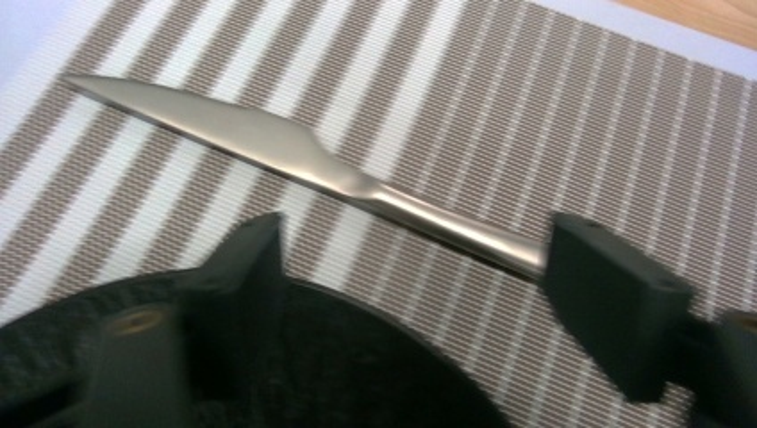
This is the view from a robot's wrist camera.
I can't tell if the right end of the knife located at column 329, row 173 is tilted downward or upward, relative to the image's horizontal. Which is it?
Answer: Downward.
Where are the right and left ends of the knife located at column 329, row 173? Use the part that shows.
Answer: column 544, row 266 and column 69, row 60
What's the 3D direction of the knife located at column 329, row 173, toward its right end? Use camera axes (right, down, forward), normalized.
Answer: x=0.92, y=0.40, z=-0.04
